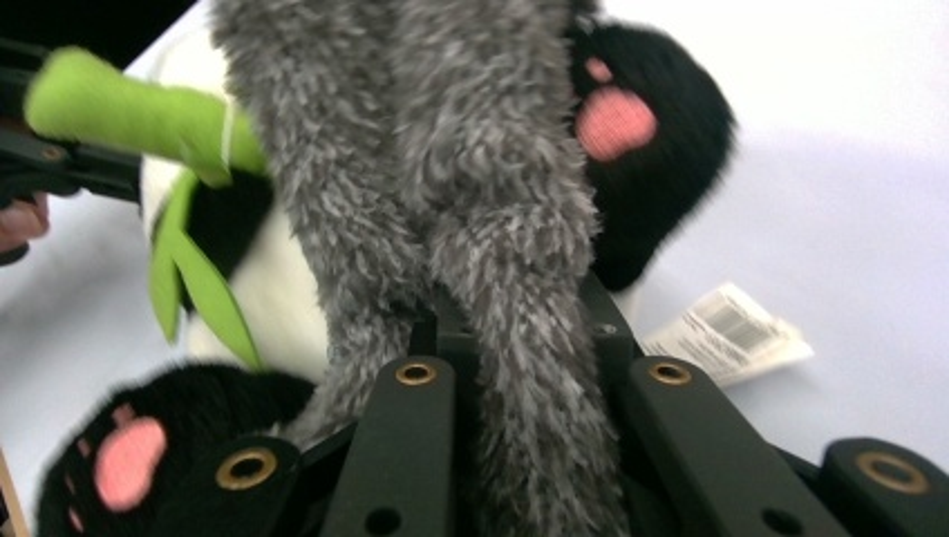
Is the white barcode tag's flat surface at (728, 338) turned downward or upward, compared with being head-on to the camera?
Up.

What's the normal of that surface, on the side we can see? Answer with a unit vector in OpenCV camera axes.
[-0.32, -0.45, -0.83]

